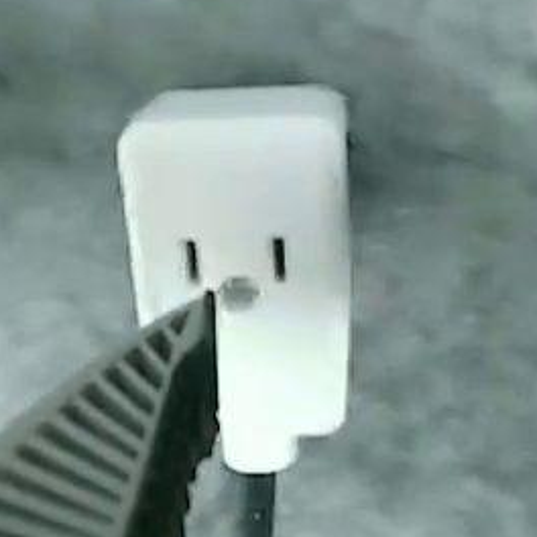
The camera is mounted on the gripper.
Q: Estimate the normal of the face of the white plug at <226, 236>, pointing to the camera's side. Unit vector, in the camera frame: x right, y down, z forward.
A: (-0.10, 0.49, -0.87)
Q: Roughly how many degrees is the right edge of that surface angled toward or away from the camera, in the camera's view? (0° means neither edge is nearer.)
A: toward the camera by 9 degrees
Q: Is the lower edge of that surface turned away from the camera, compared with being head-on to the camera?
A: yes
